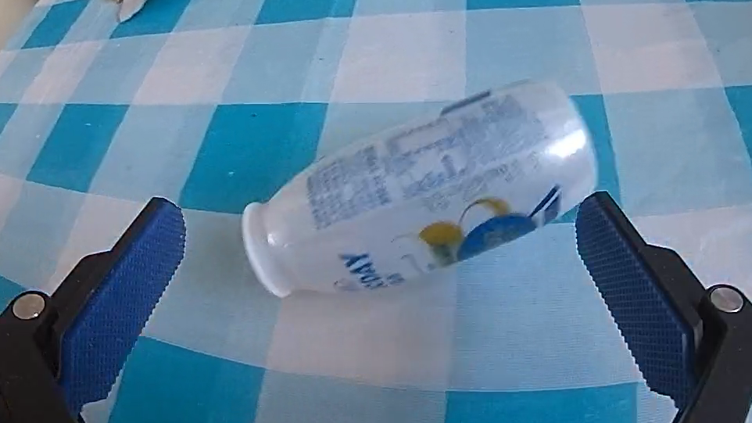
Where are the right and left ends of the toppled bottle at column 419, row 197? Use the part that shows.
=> column 581, row 114 and column 251, row 267
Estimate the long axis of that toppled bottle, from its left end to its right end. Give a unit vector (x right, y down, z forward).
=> x=0.89, y=-0.40, z=-0.20
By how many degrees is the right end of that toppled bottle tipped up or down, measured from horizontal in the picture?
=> 25 deg up
